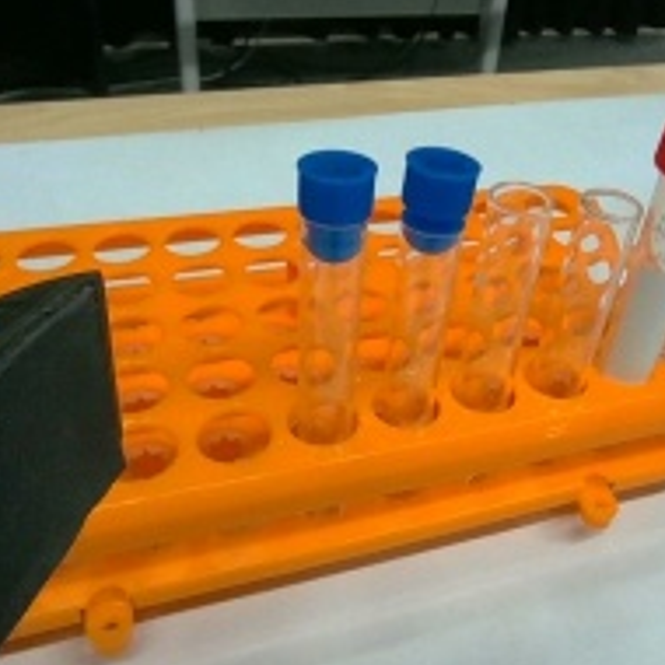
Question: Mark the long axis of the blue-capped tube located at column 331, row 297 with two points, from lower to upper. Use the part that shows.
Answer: column 323, row 443 and column 338, row 153

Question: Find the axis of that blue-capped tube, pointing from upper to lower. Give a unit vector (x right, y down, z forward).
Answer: x=-0.04, y=0.71, z=0.70

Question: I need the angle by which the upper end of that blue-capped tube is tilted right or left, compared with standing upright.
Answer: 0°

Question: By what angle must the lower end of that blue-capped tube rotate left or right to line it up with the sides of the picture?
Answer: turn it right by 3°

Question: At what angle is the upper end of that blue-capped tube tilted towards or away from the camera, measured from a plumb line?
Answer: towards the camera by 4°

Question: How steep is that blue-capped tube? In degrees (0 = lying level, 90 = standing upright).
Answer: 86°

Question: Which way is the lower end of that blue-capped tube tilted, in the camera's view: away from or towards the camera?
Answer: away from the camera

